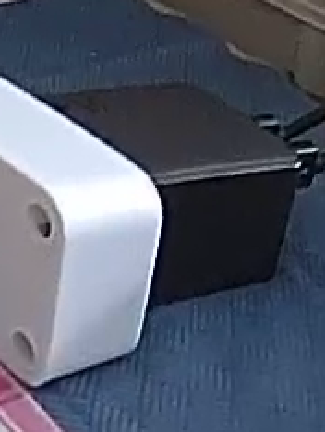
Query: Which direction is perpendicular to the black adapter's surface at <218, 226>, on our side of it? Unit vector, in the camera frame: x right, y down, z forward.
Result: x=0.67, y=0.46, z=-0.59
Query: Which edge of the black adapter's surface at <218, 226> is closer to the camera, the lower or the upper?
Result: Upper
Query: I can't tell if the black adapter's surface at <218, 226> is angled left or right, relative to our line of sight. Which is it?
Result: Right
